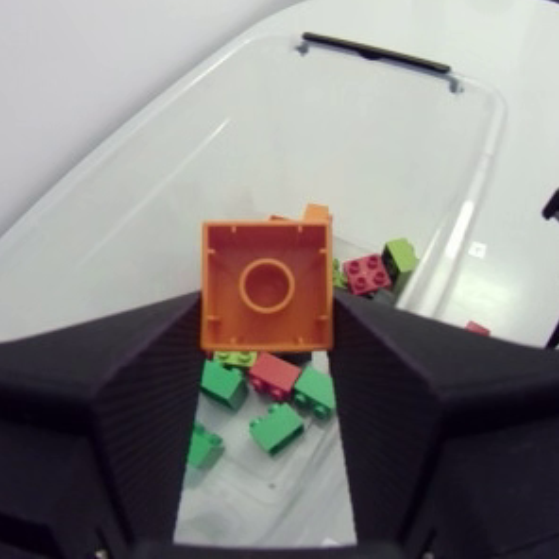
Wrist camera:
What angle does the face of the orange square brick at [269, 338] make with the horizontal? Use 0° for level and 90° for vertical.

23 degrees.

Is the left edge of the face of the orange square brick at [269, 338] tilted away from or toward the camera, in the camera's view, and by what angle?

0 degrees.

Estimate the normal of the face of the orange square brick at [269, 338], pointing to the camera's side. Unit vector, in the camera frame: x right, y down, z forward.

(0.02, -0.15, -0.99)

